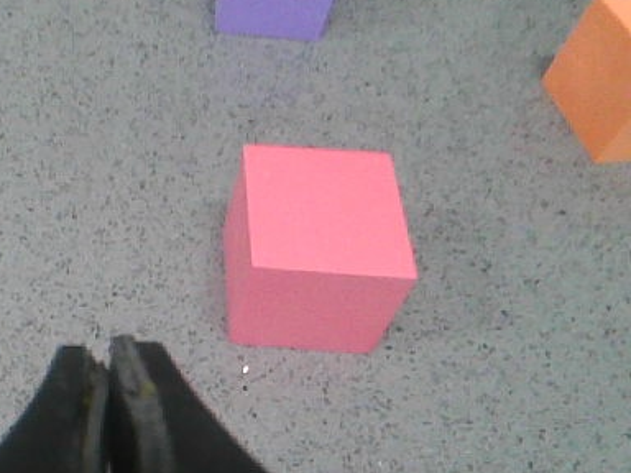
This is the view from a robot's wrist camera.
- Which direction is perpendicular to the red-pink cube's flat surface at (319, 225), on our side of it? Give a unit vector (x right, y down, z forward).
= (0.22, -0.58, -0.79)
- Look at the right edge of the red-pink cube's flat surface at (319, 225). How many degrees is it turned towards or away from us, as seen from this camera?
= 16° away
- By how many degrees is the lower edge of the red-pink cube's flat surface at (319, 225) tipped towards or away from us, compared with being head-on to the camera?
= 37° towards
